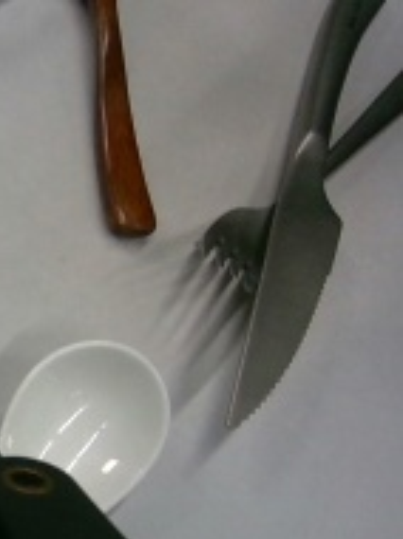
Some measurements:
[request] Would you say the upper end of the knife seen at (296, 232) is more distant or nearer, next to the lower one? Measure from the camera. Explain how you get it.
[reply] Ends: upper (342, 0); lower (259, 432)
Axis, lower to upper (right, down, forward): (0.14, -0.74, 0.65)
Result: More distant
